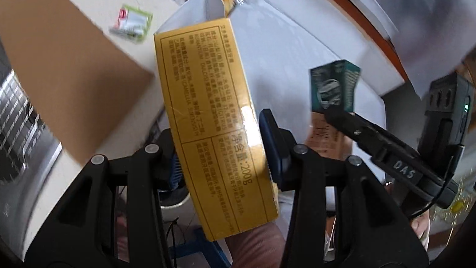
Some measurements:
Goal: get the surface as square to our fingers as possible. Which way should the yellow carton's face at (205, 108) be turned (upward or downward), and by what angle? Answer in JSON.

{"turn": "down", "degrees": 28}

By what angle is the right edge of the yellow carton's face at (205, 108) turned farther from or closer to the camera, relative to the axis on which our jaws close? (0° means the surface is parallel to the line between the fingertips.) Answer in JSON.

{"direction": "farther", "degrees": 6}

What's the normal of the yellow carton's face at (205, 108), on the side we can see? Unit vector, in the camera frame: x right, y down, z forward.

x=0.17, y=0.14, z=-0.98

